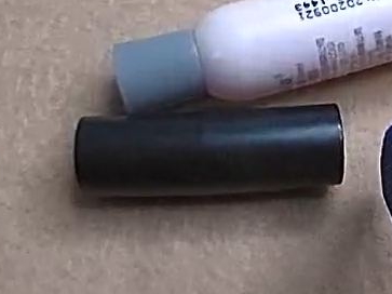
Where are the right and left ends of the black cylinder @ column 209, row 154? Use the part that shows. column 344, row 147 and column 74, row 155
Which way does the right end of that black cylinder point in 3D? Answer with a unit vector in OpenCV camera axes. [1.00, -0.03, -0.09]
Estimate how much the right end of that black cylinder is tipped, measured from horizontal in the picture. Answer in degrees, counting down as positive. -2
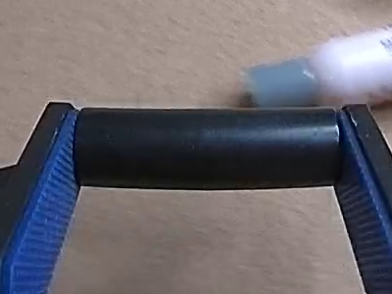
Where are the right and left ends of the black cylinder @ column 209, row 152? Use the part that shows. column 343, row 150 and column 74, row 148
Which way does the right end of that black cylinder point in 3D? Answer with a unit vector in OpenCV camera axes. [1.00, 0.01, -0.02]
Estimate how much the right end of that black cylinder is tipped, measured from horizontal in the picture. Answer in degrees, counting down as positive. 0
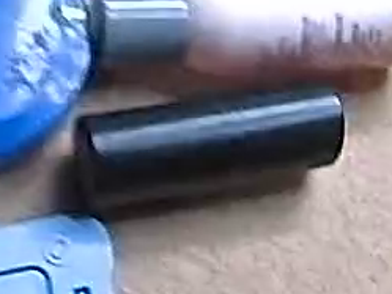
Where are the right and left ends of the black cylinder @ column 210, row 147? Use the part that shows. column 345, row 120 and column 73, row 169
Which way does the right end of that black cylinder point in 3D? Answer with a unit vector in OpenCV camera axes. [0.91, -0.13, 0.38]
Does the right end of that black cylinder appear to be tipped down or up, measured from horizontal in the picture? Up.
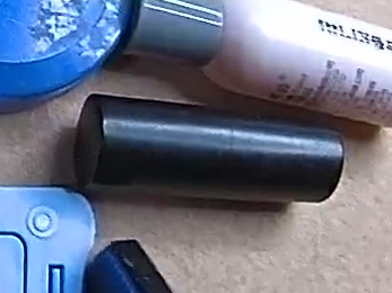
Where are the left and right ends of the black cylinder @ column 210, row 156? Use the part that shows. column 75, row 136 and column 342, row 174
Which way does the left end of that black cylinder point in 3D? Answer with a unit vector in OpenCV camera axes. [-0.88, -0.13, -0.45]
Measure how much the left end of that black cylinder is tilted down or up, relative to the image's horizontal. Up by 8°.
